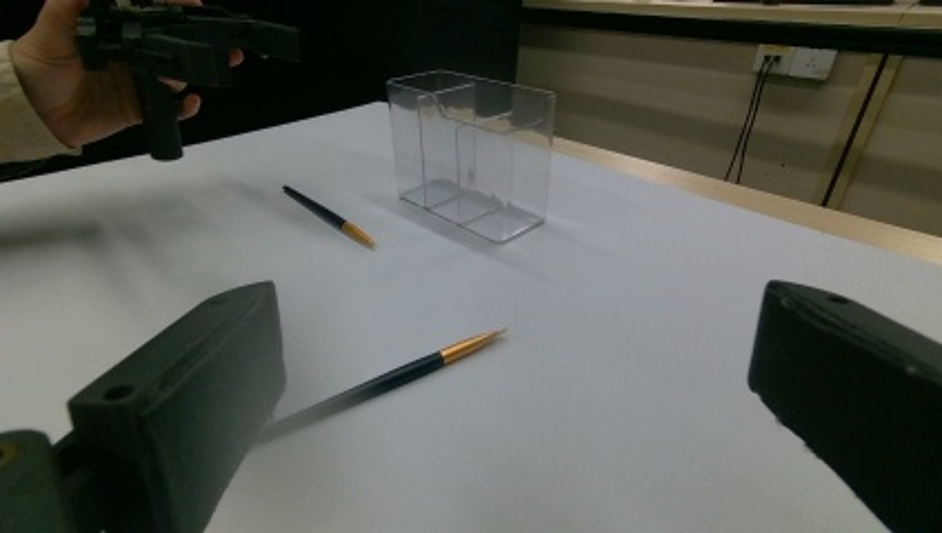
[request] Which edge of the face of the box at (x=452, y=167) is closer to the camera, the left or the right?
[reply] the right edge
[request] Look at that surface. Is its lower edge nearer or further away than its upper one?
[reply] further away
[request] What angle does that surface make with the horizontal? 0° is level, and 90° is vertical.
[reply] 89 deg
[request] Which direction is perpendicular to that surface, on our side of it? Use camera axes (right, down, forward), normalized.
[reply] x=-0.72, y=0.39, z=-0.57
